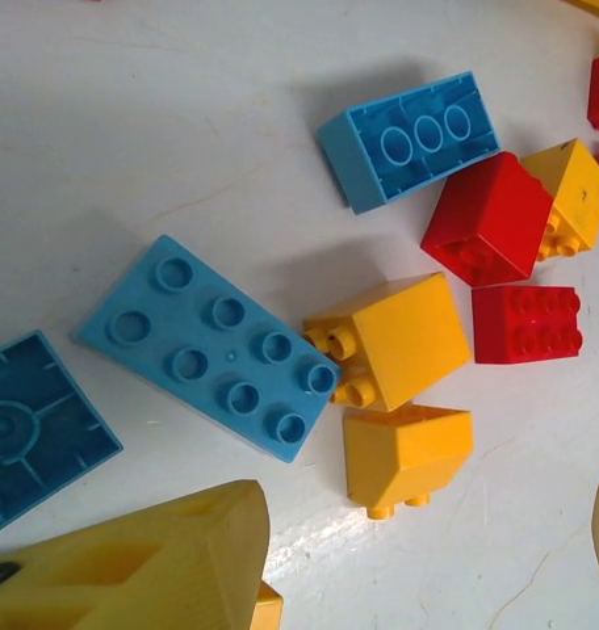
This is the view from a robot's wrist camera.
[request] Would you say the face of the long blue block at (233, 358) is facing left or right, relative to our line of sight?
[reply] Right
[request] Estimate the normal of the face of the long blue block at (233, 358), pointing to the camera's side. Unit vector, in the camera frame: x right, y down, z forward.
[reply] [0.44, -0.05, -0.90]
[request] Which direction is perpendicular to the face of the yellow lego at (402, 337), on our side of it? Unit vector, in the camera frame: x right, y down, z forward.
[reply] [0.43, -0.05, -0.90]
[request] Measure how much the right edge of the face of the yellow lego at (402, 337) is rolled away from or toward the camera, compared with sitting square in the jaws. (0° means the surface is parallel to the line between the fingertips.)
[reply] Away from the camera by 39 deg
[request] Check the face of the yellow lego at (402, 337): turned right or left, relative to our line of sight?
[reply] Right
